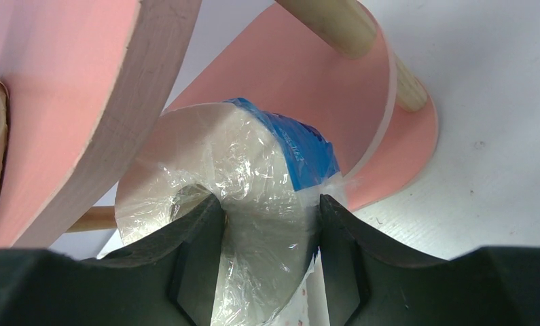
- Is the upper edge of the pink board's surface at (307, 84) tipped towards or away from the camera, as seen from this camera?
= away
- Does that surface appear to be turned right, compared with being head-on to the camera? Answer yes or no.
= no
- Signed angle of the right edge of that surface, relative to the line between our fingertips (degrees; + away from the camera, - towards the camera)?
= -38
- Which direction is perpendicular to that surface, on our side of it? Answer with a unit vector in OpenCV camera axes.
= (-0.63, -0.07, -0.78)
